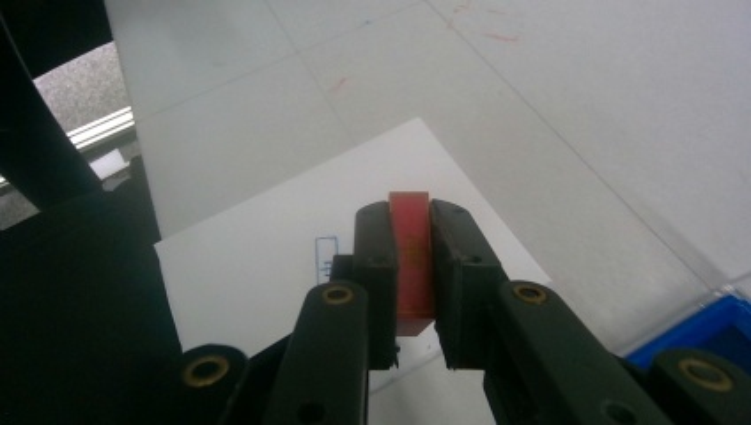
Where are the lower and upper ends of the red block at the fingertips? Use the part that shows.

(418,335) and (409,191)

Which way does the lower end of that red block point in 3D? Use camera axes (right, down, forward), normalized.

x=0.01, y=0.86, z=-0.51

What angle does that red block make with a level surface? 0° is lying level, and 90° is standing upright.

3°

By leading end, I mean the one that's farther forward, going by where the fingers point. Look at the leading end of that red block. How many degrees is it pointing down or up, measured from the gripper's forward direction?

41° up

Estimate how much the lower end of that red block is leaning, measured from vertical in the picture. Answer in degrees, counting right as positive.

4

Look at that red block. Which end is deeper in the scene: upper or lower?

upper

